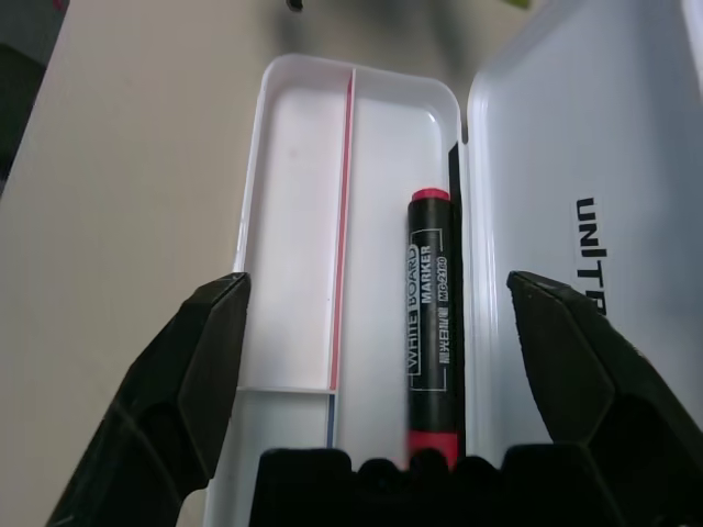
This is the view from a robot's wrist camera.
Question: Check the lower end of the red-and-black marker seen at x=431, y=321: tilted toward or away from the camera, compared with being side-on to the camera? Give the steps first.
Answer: Ends: lower x=432, y=464; upper x=429, y=189
Axis, upper to lower (right, down, forward): x=-0.04, y=0.96, z=-0.28
Result: Toward the camera.

